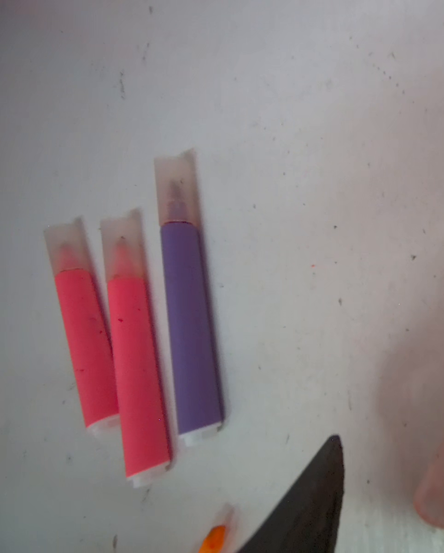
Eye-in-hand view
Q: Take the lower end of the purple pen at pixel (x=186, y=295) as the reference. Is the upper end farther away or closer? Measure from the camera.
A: Farther away.
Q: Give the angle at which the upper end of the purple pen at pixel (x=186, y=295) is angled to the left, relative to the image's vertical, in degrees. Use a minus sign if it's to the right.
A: 6
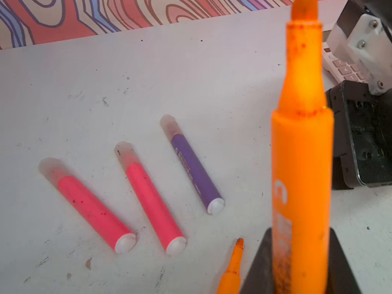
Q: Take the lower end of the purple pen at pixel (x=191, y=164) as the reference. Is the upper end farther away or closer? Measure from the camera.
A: Farther away.
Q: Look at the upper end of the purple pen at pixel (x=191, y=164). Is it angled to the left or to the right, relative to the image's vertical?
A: Left.
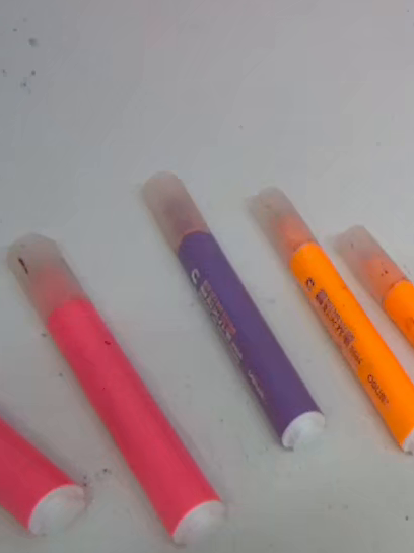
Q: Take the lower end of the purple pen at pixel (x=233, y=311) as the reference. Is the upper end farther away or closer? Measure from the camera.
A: Farther away.
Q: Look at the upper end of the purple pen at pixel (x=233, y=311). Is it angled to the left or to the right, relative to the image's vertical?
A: Left.
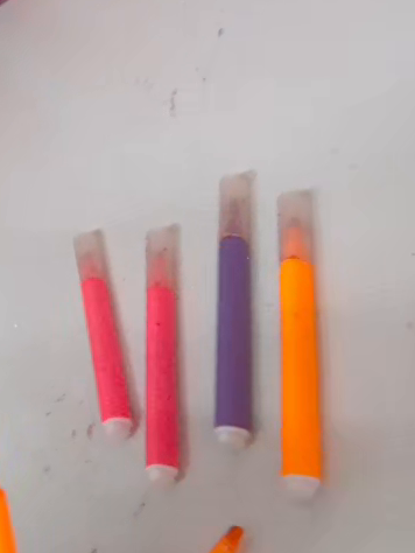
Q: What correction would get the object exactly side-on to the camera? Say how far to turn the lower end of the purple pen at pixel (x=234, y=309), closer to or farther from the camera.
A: Turn it farther from the camera by 33 deg.
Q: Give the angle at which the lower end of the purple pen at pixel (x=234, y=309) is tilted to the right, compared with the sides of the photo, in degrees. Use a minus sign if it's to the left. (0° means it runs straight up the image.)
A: 0
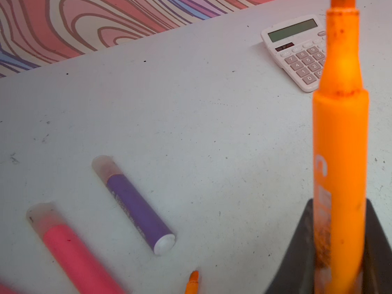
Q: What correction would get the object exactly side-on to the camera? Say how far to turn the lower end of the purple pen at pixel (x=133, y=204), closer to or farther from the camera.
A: Turn it farther from the camera by 46 deg.
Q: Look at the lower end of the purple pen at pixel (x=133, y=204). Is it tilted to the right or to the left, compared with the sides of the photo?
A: Right.
